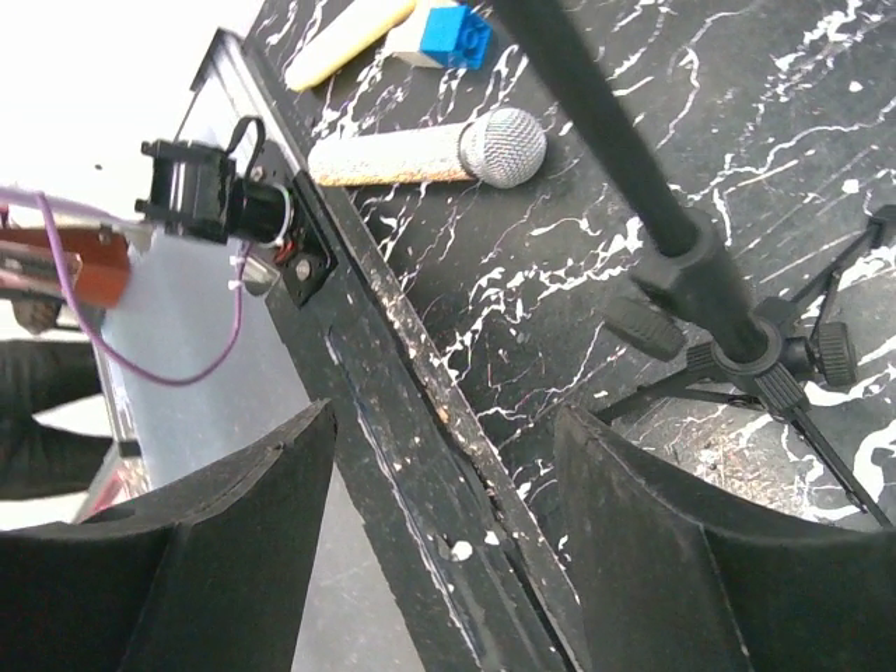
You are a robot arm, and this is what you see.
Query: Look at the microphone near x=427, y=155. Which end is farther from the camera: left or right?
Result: Left.
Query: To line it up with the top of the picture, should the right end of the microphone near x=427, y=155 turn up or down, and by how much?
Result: Turn it down by 6°.
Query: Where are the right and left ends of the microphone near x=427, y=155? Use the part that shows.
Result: x=546, y=143 and x=308, y=168
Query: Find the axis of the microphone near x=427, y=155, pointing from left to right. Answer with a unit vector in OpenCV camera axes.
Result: [0.69, 0.16, -0.70]
